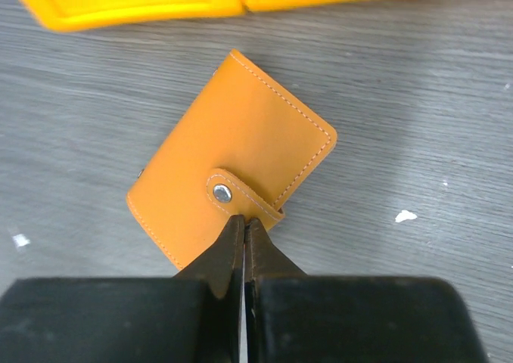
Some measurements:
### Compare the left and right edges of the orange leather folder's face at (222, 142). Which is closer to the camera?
The right edge.

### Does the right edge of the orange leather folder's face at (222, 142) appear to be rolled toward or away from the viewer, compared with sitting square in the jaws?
Toward the viewer.

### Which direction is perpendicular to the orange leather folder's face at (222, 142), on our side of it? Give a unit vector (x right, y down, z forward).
(-0.38, 0.02, -0.93)

